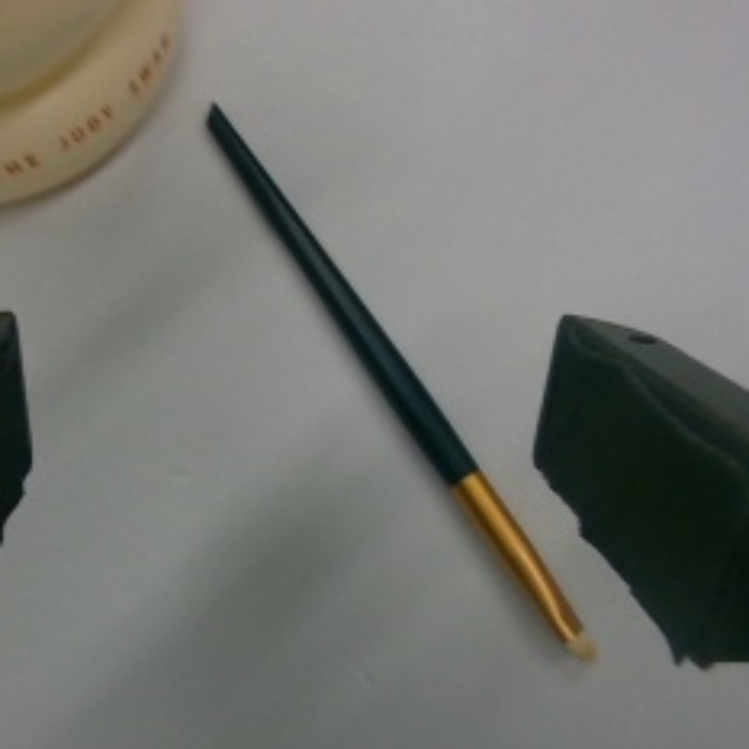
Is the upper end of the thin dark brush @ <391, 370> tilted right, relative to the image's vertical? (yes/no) no
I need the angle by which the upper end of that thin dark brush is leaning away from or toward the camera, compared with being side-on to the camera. 12° away from the camera
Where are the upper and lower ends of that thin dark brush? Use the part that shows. <208, 108> and <591, 658>
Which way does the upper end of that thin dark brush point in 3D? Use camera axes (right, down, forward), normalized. [-0.55, -0.81, 0.19]
